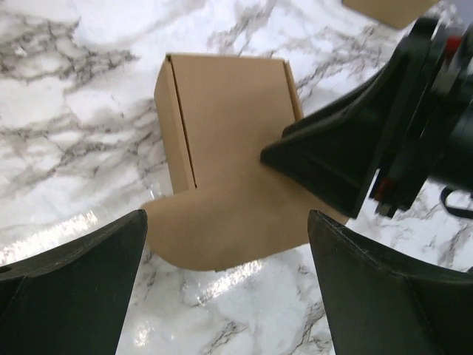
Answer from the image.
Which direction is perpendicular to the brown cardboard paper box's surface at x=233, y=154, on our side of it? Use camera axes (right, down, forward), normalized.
[0.38, -0.25, -0.89]

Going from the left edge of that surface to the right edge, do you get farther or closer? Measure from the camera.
farther

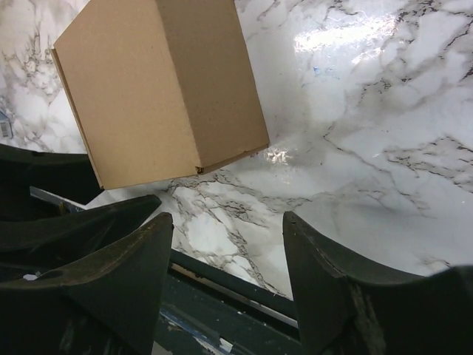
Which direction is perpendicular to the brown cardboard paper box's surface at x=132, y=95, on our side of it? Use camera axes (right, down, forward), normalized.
[-0.60, 0.28, -0.75]

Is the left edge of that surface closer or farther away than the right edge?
farther away

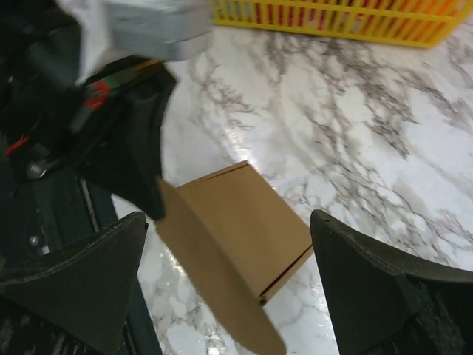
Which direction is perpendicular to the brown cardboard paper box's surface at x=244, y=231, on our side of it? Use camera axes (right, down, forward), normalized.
[0.47, -0.63, -0.62]

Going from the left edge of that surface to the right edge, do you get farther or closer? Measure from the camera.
farther

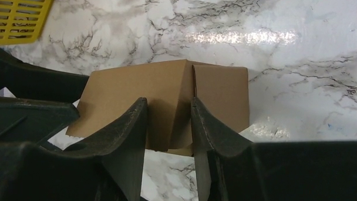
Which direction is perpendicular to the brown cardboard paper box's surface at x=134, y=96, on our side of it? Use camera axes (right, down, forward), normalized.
[-0.57, -0.32, -0.76]

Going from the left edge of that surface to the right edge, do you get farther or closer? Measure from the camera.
closer

